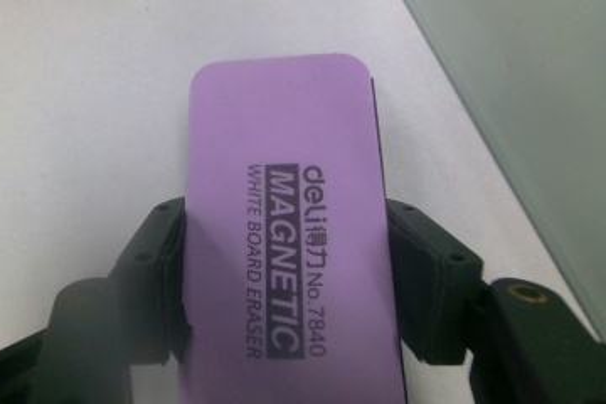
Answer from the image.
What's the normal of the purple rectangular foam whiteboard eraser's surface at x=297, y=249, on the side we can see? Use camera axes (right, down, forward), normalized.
x=0.06, y=-0.26, z=-0.96

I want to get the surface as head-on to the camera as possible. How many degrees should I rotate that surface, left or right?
Turn it left by 3 degrees.

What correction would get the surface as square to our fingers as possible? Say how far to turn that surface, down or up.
Turn it down by 33 degrees.

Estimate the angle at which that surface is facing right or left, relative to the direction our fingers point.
Left by 6 degrees.

